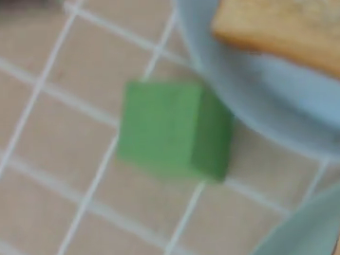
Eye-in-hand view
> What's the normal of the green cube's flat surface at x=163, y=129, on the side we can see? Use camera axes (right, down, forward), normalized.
[-0.44, -0.25, -0.86]
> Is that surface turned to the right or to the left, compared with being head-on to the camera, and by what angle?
Left by 28 deg.
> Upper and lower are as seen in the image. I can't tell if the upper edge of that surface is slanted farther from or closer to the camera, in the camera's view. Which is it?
Farther.
